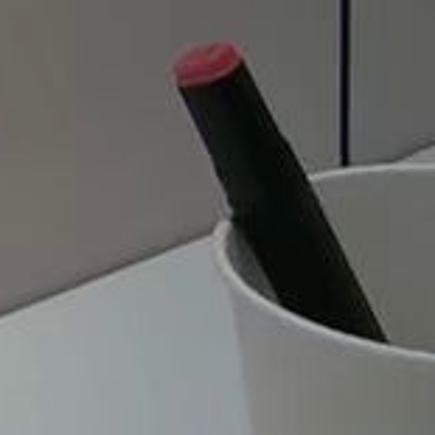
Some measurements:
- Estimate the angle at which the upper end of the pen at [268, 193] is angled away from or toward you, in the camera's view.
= Toward by 26°.
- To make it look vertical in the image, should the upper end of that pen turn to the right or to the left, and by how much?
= Turn it right by 27°.
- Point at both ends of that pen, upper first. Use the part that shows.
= [195, 48] and [348, 350]
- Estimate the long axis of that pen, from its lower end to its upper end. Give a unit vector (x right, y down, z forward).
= x=-0.35, y=-0.83, z=-0.44
